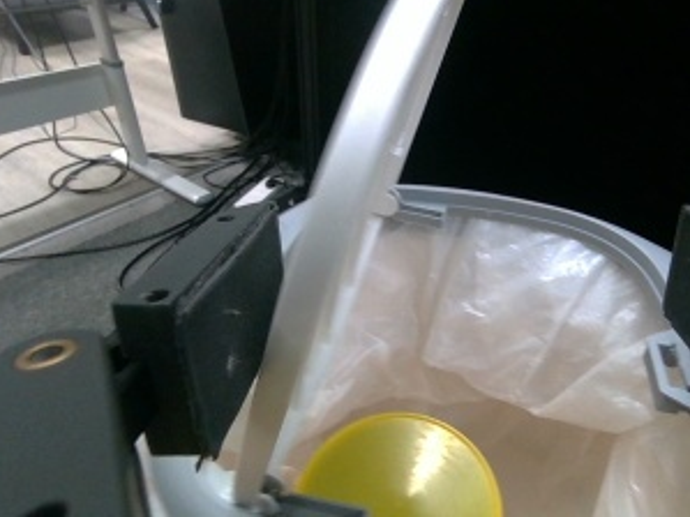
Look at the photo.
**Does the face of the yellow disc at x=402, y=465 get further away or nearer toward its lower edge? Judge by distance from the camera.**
nearer

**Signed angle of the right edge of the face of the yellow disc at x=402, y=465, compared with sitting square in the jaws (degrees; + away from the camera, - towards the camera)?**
3

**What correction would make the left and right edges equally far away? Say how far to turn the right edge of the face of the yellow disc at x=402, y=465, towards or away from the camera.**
0°

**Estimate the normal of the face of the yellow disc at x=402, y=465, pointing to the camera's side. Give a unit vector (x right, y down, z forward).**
[-0.06, -0.81, -0.59]

